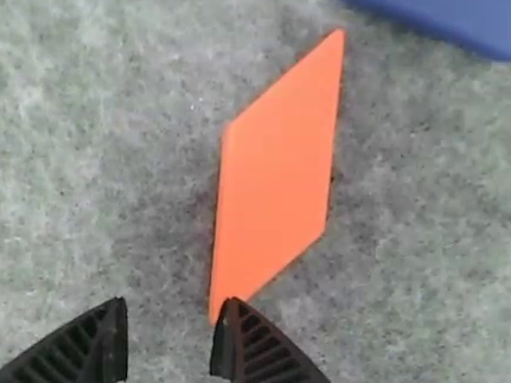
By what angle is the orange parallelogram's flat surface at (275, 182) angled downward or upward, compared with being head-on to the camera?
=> down by 4°
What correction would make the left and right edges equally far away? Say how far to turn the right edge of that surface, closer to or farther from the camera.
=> turn it closer to the camera by 15°
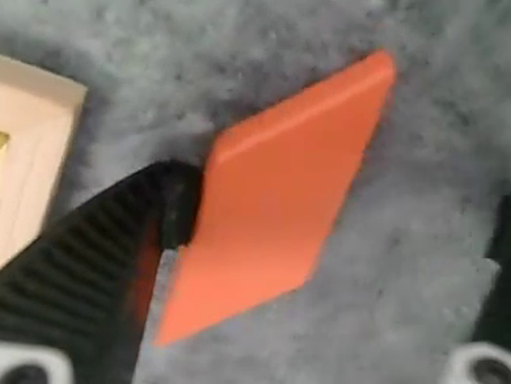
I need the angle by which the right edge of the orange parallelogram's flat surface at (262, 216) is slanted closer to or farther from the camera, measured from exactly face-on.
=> farther by 4°
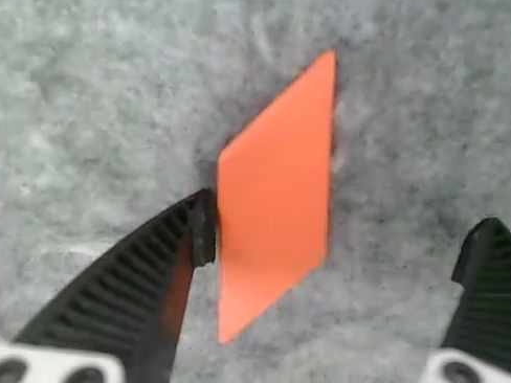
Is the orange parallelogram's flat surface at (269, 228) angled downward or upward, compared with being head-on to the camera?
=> down
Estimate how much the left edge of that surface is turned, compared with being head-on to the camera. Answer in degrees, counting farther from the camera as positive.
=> 0
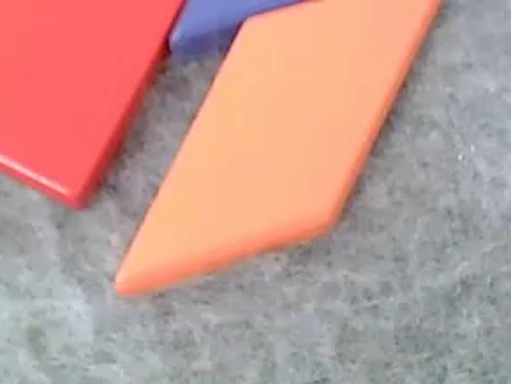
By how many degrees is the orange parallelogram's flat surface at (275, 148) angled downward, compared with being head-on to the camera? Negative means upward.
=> -20
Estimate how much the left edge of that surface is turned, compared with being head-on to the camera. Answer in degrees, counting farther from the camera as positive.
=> 5
